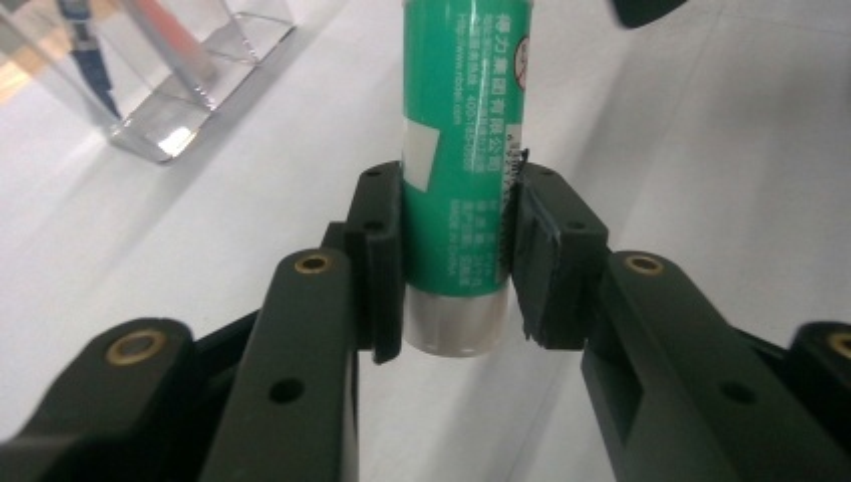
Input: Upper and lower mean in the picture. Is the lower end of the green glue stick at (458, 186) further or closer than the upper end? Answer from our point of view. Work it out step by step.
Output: Ends: lower (448, 356); upper (468, 0)
Axis, upper to lower (right, down, forward): (-0.03, 0.95, 0.30)
Result: further
